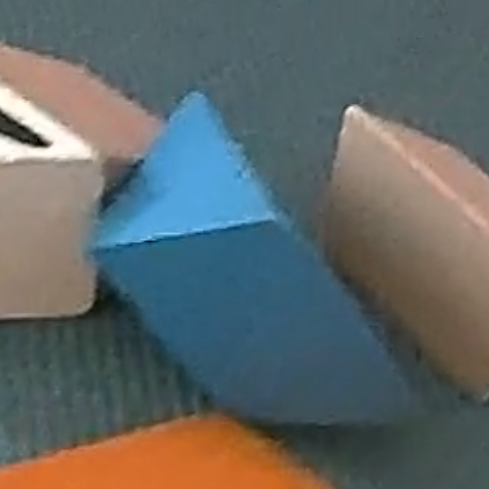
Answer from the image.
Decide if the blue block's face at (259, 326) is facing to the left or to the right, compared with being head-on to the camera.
to the left
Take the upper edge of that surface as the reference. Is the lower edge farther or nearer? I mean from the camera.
farther
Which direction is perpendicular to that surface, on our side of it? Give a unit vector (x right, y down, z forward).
[-0.19, 0.67, -0.72]
